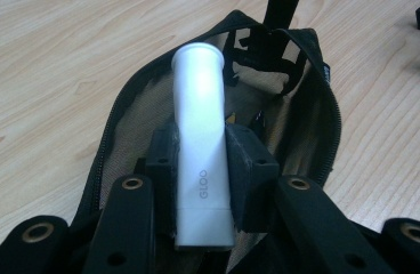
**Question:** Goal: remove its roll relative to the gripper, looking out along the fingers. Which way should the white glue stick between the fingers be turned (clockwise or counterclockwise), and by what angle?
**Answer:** 0 deg.

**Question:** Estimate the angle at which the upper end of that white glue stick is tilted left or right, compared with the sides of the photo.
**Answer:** Left by 2 deg.

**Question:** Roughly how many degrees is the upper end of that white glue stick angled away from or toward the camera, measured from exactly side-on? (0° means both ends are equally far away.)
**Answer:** Away by 22 deg.

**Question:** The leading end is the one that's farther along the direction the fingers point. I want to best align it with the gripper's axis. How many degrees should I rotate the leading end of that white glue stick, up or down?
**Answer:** Turn it down by 52 deg.

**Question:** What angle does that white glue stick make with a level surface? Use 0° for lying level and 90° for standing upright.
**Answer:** 9 deg.

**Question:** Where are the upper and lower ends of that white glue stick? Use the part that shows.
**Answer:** column 197, row 43 and column 204, row 249

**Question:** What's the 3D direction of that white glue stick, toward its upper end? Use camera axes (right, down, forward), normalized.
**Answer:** [-0.05, -0.93, 0.35]

